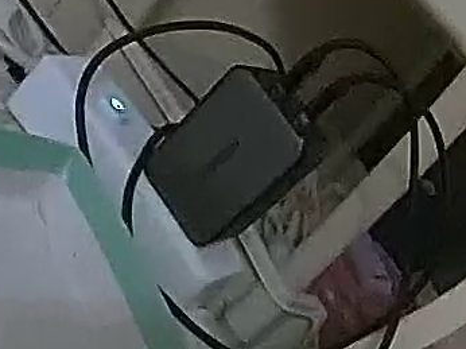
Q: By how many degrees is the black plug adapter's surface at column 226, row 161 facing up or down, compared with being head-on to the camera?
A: down by 6 deg
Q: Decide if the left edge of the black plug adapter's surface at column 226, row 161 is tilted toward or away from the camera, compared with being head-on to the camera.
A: away from the camera
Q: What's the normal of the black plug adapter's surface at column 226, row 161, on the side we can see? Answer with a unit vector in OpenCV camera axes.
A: [-0.35, 0.12, -0.93]
